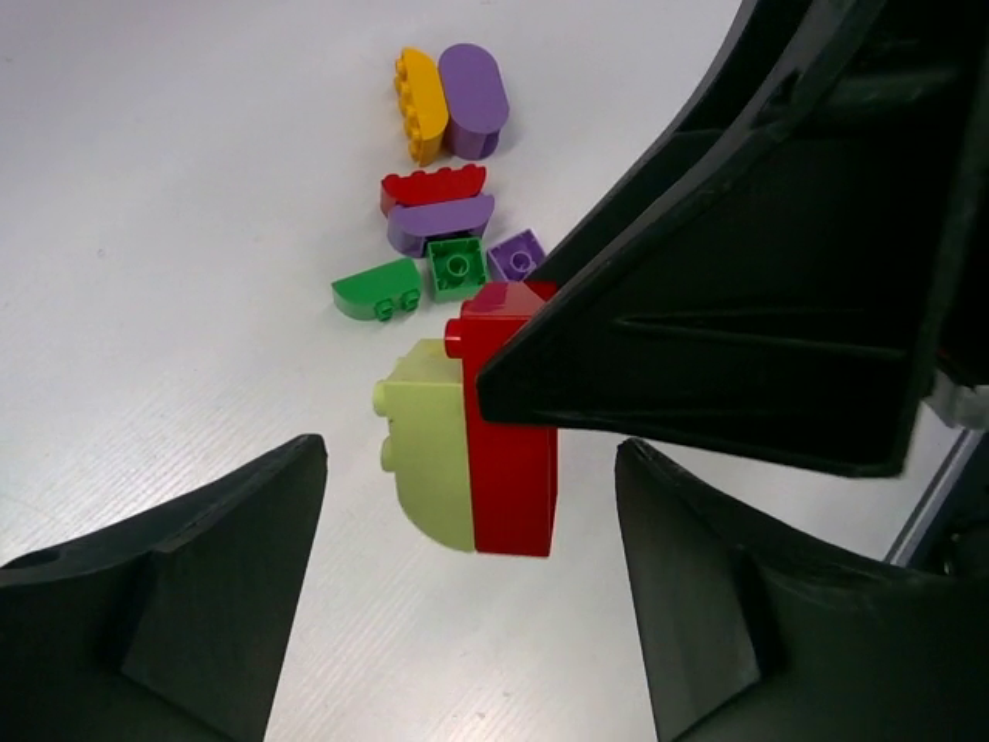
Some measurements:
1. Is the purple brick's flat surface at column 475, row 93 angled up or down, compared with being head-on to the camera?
up
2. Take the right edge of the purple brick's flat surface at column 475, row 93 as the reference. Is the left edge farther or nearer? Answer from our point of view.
nearer
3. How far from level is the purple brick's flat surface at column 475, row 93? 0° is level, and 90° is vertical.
1 degree
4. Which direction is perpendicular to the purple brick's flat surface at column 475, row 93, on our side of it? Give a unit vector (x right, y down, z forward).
[0.21, -0.21, -0.95]
